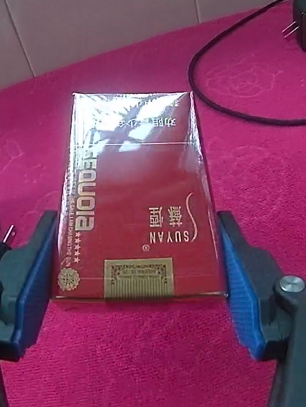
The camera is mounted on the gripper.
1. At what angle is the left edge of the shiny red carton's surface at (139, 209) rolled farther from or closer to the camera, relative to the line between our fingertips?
0 degrees
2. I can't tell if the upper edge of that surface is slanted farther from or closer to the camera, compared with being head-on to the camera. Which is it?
Farther
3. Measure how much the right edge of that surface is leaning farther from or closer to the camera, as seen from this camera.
0 degrees
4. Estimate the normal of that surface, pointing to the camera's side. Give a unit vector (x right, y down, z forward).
(0.04, -0.47, -0.88)
